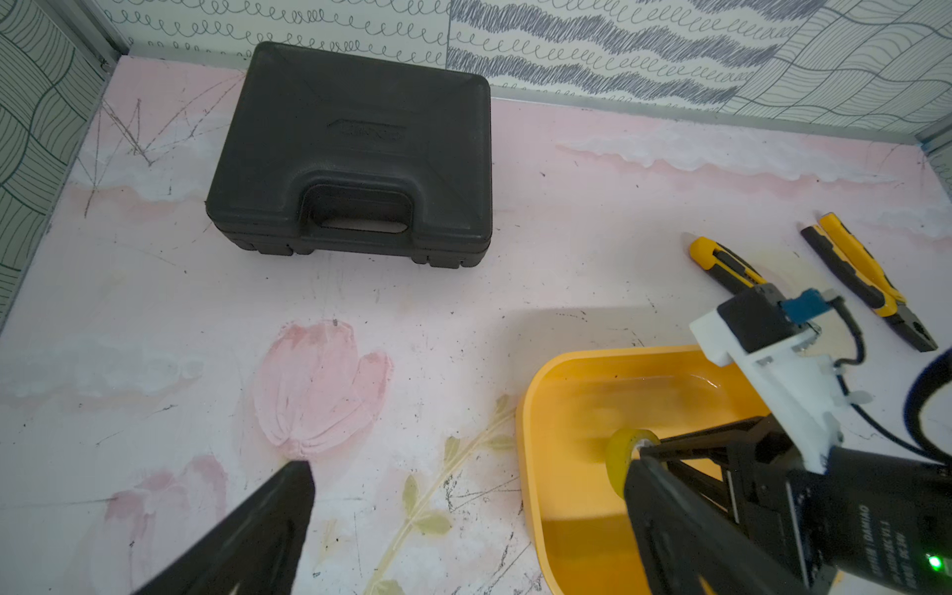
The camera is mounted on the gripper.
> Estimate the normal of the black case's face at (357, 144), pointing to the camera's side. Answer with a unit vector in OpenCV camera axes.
x=0.16, y=-0.32, z=-0.93
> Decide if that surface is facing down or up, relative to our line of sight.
up
